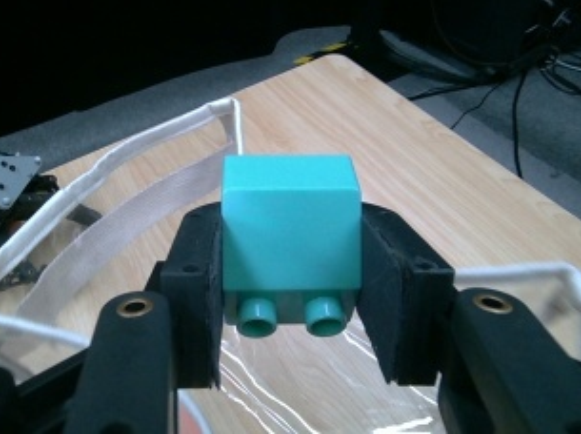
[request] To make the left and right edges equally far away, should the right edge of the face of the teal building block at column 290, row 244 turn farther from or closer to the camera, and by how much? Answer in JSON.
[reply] {"turn": "closer", "degrees": 6}
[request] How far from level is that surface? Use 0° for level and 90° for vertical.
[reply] 40°
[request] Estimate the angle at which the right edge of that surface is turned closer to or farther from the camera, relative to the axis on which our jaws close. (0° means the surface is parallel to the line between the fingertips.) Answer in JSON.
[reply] {"direction": "none", "degrees": 0}
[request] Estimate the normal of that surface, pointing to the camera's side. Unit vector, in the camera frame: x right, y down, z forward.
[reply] [0.10, 0.04, -0.99]
